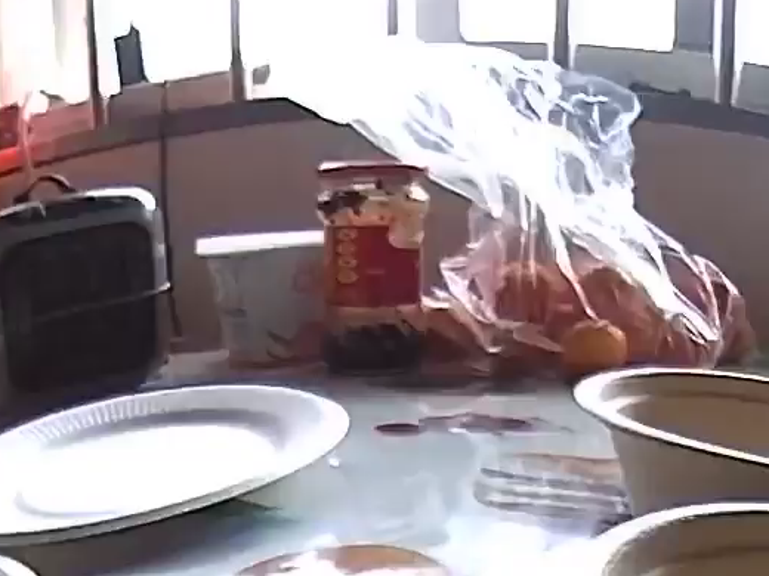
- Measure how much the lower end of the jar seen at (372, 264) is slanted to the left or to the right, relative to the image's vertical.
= 2 degrees to the right
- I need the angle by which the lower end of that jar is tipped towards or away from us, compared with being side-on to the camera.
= 4 degrees away from us
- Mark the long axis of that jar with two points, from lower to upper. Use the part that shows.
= (376, 370) and (369, 160)
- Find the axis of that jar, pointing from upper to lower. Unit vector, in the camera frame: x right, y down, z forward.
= [0.03, 1.00, 0.09]
